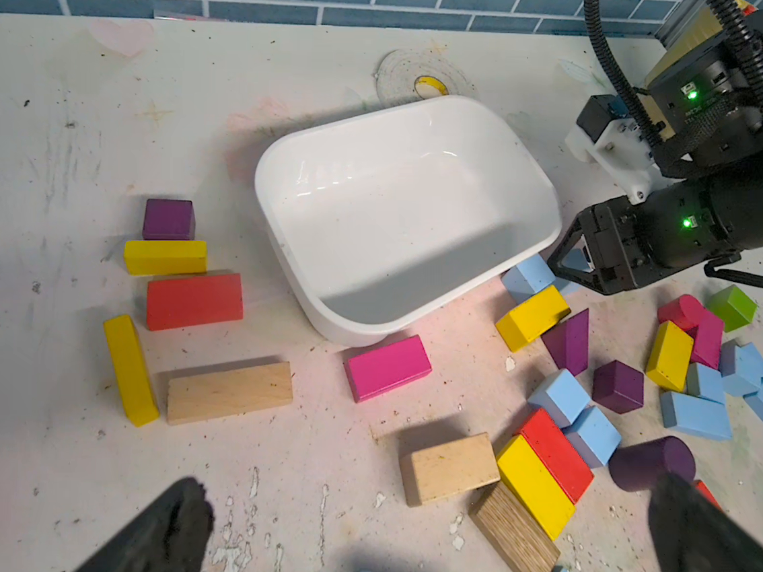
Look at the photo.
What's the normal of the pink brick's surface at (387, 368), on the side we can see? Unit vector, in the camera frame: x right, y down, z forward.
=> x=0.21, y=-0.38, z=-0.90
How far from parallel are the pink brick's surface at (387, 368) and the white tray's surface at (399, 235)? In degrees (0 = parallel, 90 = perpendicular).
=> 3°
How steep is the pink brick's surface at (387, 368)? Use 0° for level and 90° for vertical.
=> 3°
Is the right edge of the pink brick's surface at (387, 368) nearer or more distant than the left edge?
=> more distant
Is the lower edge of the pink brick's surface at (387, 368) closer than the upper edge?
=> yes
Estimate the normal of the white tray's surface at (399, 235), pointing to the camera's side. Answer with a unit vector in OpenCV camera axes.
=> x=0.25, y=-0.40, z=-0.88
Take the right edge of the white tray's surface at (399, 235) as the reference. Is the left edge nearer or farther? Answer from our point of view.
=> nearer
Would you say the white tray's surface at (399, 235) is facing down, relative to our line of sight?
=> no
